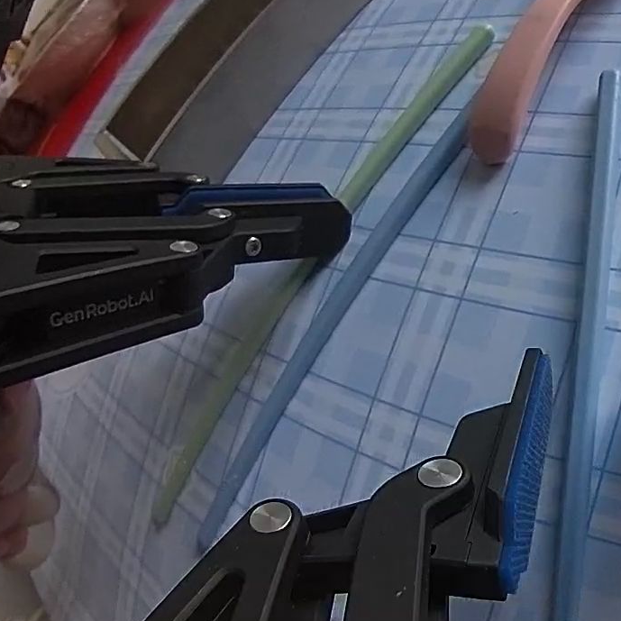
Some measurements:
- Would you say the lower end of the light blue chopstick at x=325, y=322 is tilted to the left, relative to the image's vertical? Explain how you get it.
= Ends: lower x=199, y=549; upper x=478, y=107
Result: Yes
